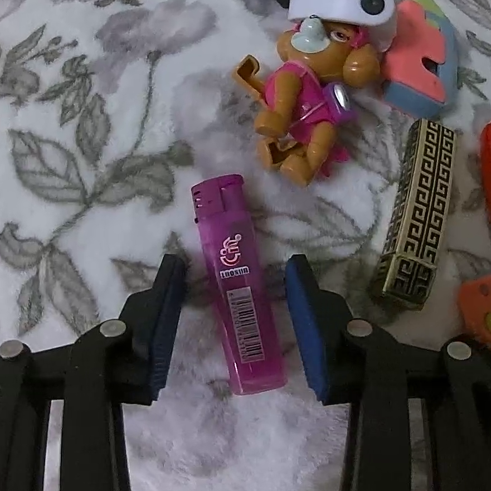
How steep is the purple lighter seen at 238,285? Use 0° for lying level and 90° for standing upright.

3°

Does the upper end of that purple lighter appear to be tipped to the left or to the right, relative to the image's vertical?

left

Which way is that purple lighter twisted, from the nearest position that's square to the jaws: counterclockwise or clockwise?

CCW

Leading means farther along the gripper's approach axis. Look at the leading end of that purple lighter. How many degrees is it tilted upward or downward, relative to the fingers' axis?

57° up

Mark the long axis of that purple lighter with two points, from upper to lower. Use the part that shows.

217,176 and 260,393

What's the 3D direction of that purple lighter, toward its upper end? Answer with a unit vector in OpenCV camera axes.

[-0.20, -0.98, 0.10]

